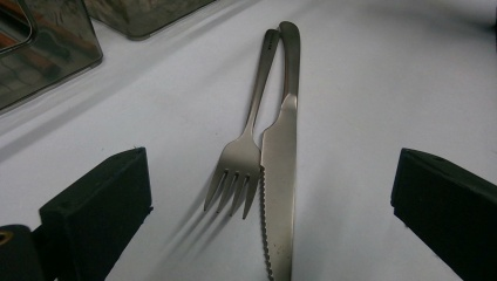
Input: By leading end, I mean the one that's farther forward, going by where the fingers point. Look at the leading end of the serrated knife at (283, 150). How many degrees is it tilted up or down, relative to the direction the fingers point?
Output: 35 deg up
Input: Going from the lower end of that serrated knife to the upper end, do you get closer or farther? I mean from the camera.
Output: farther
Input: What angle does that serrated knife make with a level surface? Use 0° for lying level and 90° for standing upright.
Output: 1 deg
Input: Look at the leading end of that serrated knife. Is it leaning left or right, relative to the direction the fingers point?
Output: right
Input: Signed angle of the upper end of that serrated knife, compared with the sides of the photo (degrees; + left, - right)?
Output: -5
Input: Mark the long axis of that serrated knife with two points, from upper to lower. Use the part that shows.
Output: (295, 22) and (271, 279)
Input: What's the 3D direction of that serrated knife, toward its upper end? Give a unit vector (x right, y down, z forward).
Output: [0.16, -0.79, 0.60]
